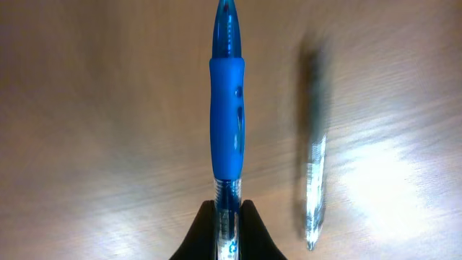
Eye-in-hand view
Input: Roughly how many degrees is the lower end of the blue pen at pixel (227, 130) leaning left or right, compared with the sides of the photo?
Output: 0 degrees
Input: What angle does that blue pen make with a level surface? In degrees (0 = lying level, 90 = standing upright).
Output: 2 degrees
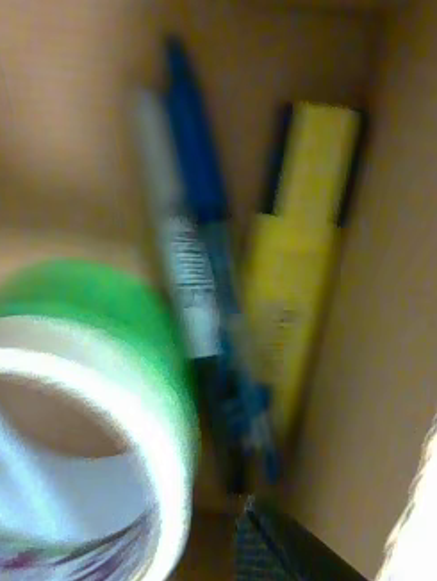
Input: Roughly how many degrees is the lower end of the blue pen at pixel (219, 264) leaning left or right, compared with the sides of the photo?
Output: 11 degrees right
